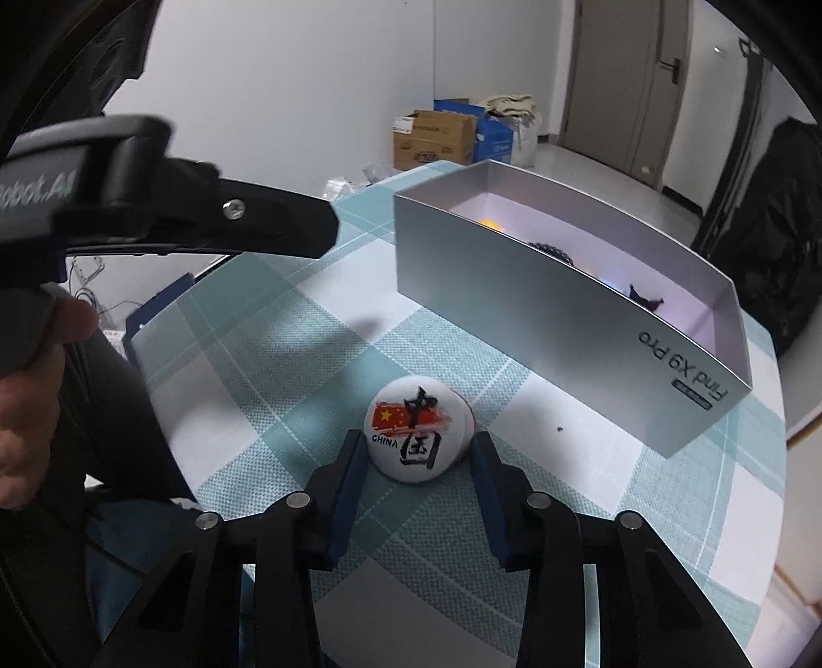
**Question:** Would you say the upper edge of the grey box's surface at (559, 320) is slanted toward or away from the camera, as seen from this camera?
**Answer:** toward

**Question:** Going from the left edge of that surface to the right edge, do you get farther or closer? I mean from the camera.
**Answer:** closer

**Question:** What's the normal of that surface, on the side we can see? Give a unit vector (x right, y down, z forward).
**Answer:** [-0.65, 0.56, -0.51]

